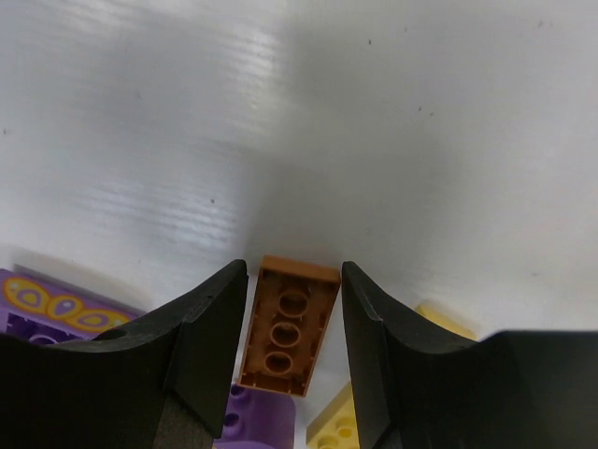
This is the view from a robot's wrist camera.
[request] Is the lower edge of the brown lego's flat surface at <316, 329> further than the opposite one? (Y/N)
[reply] Y
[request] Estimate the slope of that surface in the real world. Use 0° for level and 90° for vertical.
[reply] 4°.
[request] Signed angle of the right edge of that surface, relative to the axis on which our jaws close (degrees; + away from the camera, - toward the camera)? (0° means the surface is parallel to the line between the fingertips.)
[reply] 0
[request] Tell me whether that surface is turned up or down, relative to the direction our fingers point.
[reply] Up.
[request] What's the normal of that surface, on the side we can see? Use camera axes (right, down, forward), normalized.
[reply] [-0.04, 0.33, -0.94]
